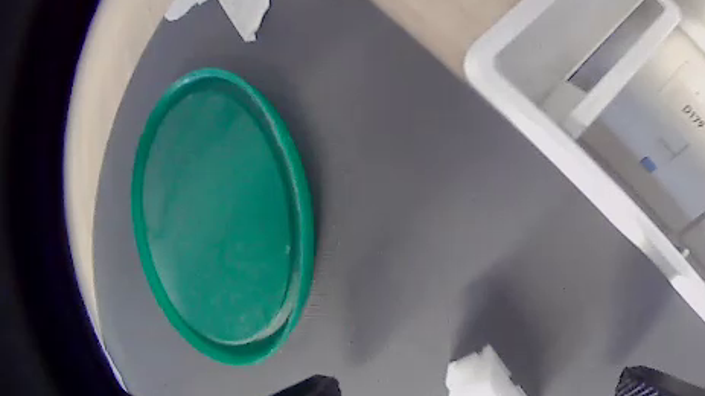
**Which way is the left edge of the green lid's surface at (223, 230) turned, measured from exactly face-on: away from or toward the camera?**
Away.

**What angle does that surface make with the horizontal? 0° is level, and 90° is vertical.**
1°.

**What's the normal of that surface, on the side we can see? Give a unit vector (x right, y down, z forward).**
[-0.31, 0.00, -0.95]

